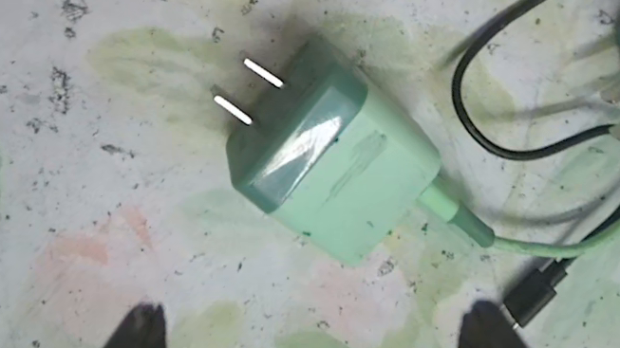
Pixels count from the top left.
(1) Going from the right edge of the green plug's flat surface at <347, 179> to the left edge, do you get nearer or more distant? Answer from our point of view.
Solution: Nearer.
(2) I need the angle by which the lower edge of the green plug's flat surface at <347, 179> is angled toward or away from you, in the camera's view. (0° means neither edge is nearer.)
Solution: Away from me by 33 deg.
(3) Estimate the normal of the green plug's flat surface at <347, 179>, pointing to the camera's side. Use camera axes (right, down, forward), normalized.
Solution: [0.23, 0.51, -0.83]
